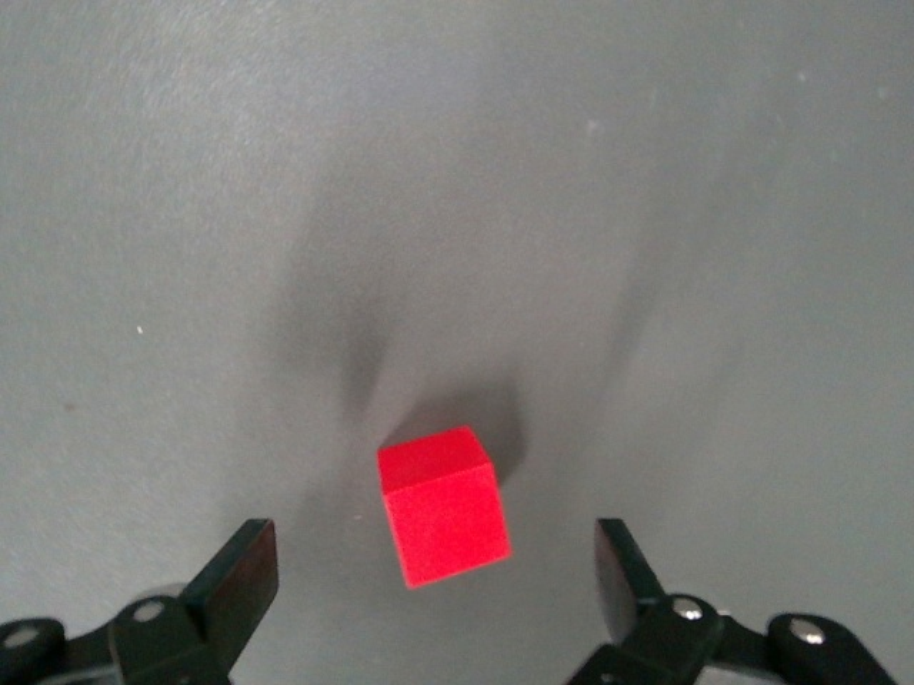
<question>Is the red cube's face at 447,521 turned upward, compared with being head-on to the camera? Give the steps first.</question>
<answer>Normal (right, down, forward): (0.18, 0.15, -0.97)
Result: No.</answer>
